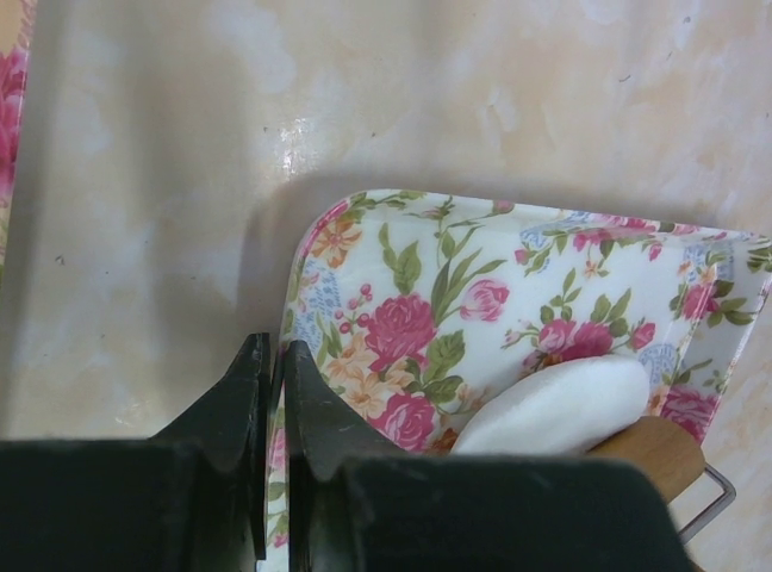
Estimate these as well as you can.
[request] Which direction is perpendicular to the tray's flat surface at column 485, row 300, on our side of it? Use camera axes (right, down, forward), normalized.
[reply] x=0.52, y=0.30, z=-0.80
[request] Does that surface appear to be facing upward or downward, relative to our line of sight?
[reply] downward
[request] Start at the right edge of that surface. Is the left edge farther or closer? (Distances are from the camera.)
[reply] closer
